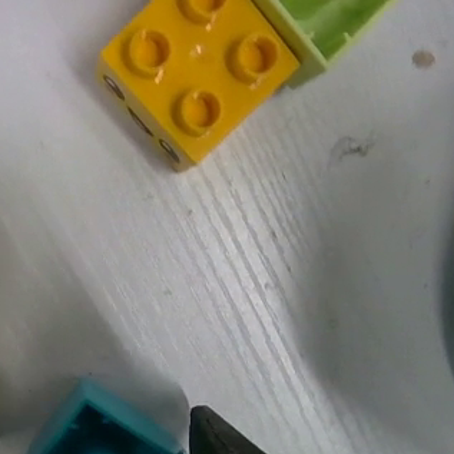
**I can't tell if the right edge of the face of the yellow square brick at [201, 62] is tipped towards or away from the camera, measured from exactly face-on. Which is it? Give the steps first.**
Normal (right, down, forward): (0.24, 0.00, -0.97)
Result: away

